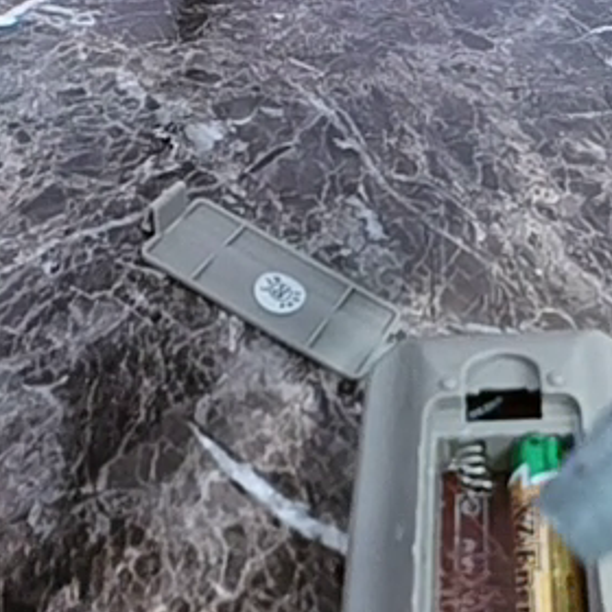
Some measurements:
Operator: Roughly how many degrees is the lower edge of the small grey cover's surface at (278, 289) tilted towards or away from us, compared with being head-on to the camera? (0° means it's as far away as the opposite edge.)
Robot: Towards by 42 deg.
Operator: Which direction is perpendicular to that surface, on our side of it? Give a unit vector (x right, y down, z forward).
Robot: x=0.23, y=-0.64, z=-0.73
